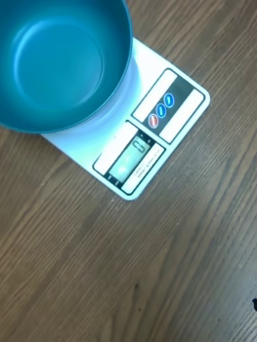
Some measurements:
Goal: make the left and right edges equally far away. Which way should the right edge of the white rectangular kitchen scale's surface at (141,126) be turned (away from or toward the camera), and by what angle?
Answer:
0 degrees
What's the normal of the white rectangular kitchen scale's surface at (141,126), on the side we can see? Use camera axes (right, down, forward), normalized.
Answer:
x=-0.04, y=0.02, z=-1.00
